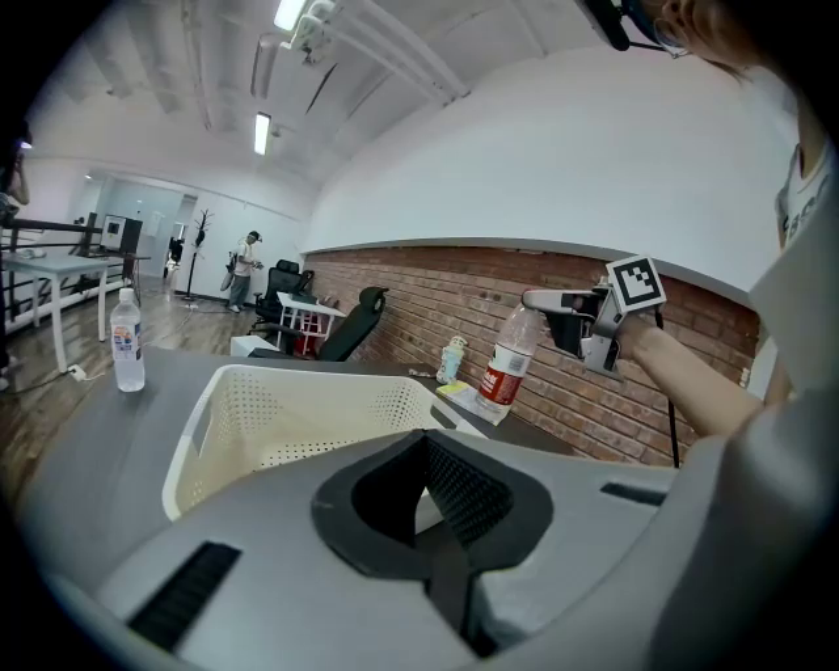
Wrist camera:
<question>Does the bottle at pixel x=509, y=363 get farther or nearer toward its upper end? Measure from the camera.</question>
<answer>Nearer.</answer>
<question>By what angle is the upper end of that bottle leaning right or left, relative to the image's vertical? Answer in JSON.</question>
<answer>{"direction": "right", "degrees": 21}</answer>
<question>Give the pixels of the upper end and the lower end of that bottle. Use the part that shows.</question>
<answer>x=529, y=307 and x=485, y=418</answer>
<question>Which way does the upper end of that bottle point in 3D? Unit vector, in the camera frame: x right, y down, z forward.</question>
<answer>x=0.27, y=-0.94, z=-0.20</answer>
